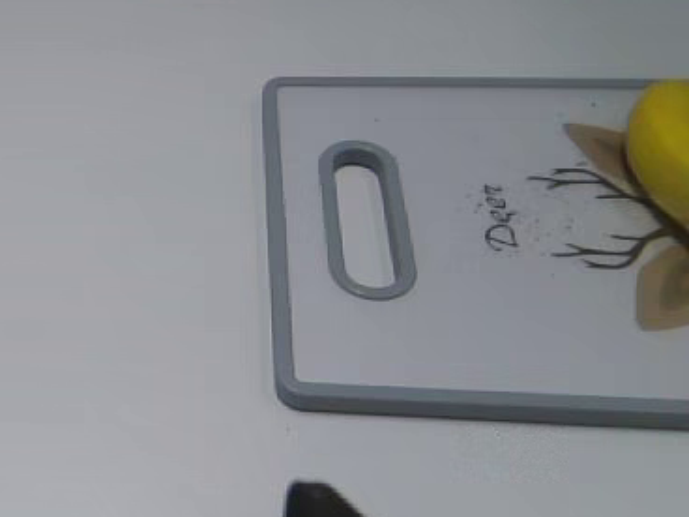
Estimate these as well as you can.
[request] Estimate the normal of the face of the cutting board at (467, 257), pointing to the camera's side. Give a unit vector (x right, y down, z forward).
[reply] (0.13, -0.67, -0.73)
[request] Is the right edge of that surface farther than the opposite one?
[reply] Yes
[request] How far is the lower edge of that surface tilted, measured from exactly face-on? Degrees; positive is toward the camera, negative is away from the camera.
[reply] 43
